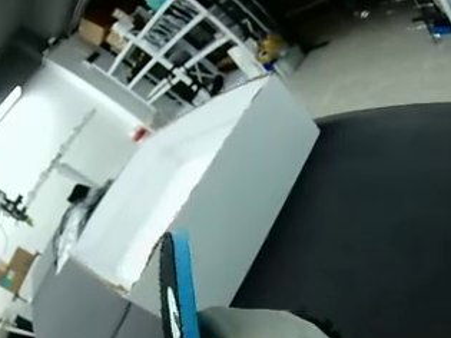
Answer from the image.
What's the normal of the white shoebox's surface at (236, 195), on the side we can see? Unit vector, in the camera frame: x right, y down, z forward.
(0.61, -0.10, -0.79)

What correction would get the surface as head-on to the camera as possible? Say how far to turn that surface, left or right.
turn it left by 39°

